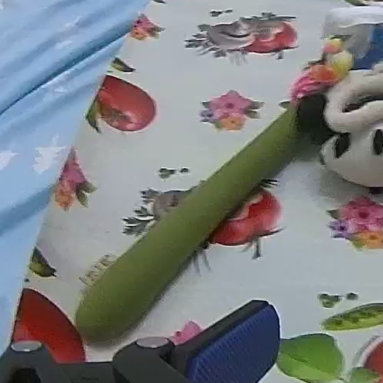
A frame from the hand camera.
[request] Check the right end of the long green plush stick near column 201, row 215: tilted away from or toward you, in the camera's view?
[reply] Away from me.
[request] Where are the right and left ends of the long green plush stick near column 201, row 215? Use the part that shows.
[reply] column 328, row 98 and column 82, row 338
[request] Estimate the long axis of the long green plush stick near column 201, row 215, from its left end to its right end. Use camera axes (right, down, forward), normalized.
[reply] x=0.66, y=-0.58, z=0.48
